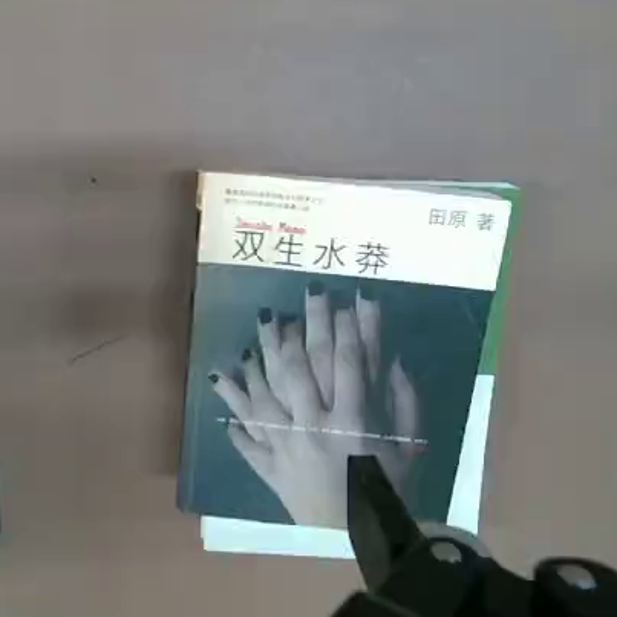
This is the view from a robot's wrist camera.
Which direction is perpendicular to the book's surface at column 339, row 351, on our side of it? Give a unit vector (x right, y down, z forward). x=0.10, y=0.31, z=-0.94
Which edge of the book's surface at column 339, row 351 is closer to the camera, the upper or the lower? upper
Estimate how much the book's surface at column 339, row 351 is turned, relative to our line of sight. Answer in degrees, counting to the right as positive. 9
